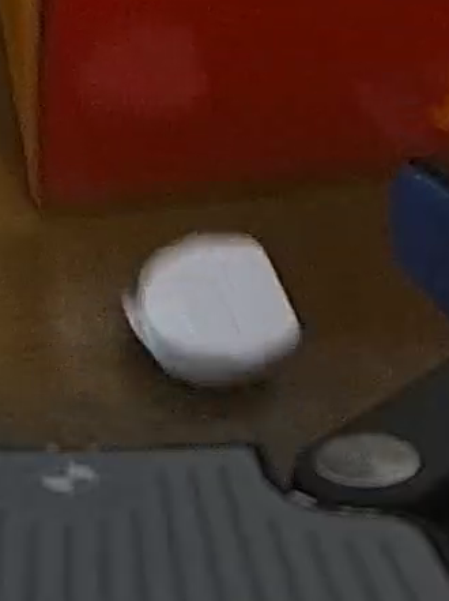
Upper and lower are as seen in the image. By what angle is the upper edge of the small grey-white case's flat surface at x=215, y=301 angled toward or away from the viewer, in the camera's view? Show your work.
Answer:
Normal (right, down, forward): [0.17, -0.54, -0.83]
Result: 33° away
